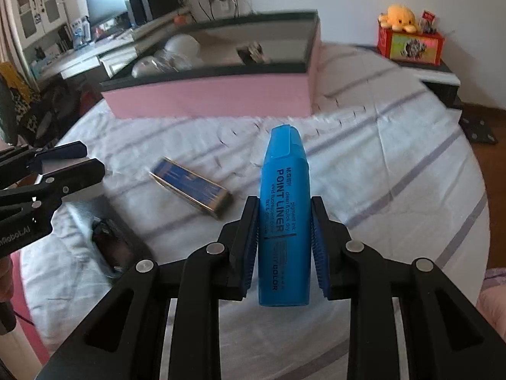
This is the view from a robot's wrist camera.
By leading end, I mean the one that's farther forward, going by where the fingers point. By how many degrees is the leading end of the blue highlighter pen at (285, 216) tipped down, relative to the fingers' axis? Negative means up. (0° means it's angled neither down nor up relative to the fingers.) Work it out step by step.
Ends: upper (286, 125); lower (284, 306)
Axis, lower to upper (right, down, forward): (0.09, -0.88, 0.47)
Fingers: (0.11, -0.43, 0.89)
Result: -36

